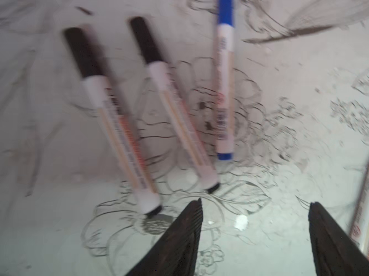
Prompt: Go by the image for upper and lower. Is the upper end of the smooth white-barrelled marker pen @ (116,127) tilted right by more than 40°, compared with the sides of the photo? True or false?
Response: False

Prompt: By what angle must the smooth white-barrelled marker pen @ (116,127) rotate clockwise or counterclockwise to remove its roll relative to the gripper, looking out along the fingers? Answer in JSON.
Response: {"turn": "clockwise", "degrees": 24}

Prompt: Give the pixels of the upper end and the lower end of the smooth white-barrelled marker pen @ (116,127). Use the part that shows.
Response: (71,27) and (155,213)

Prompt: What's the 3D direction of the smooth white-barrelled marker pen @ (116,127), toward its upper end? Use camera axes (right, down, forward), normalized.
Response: [-0.41, -0.91, -0.08]

